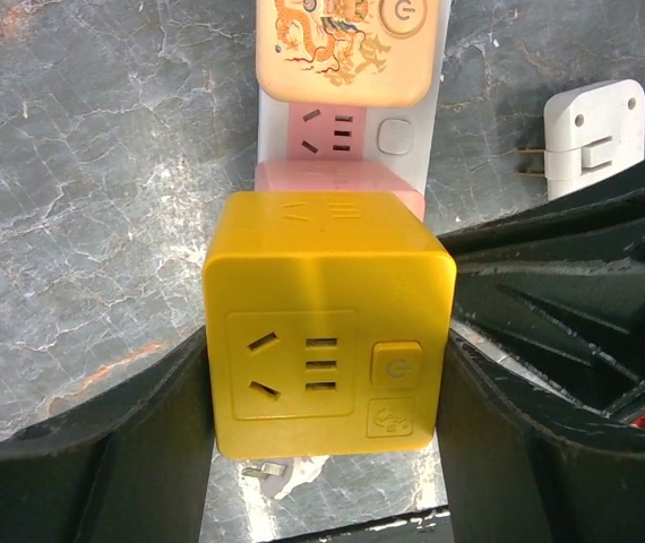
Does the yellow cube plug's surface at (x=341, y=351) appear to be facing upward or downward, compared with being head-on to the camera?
Downward
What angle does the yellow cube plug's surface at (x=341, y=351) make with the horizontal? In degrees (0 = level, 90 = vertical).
2°
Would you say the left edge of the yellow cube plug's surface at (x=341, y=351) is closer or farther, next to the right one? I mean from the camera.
Closer
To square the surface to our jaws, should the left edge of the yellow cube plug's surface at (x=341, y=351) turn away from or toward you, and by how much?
Turn it away from me by 6°
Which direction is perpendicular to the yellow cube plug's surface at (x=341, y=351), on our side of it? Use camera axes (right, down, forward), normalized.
[0.09, 0.36, -0.93]
